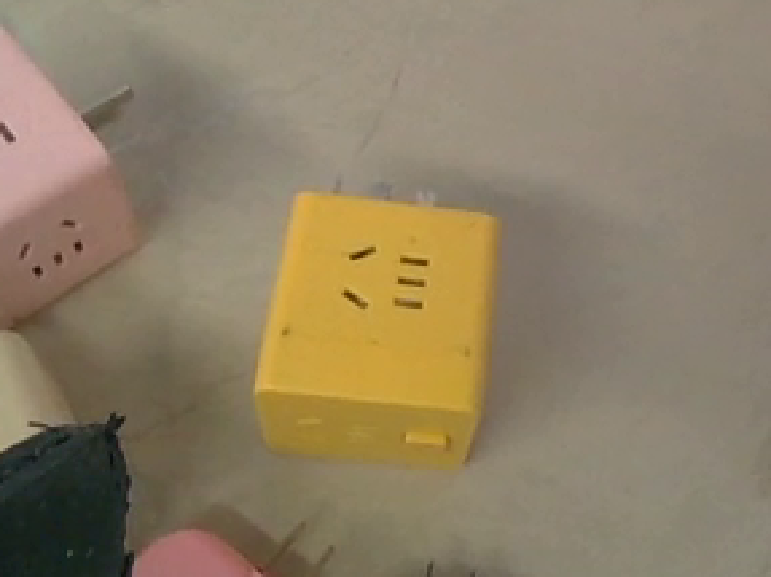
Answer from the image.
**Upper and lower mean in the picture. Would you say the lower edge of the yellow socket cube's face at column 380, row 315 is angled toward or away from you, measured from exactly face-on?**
Toward

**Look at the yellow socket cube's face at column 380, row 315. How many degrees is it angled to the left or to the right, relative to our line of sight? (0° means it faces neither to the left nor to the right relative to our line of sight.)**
1° right

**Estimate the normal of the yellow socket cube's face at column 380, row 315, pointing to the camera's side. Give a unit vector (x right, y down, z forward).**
x=0.01, y=-0.39, z=-0.92

